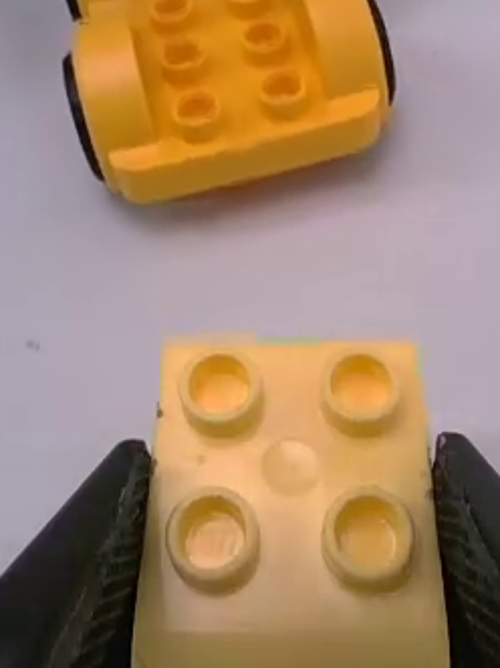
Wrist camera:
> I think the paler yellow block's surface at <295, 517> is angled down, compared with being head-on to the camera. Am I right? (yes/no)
no
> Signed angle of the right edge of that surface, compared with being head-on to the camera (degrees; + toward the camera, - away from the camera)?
1
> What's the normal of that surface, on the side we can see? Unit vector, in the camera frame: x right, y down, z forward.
x=-0.06, y=-0.47, z=-0.88
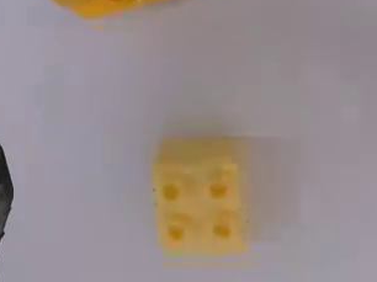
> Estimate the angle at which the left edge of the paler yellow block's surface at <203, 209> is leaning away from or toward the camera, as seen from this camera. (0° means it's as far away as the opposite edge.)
6 degrees away
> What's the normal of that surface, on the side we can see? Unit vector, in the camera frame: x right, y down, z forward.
x=-0.13, y=0.40, z=-0.91
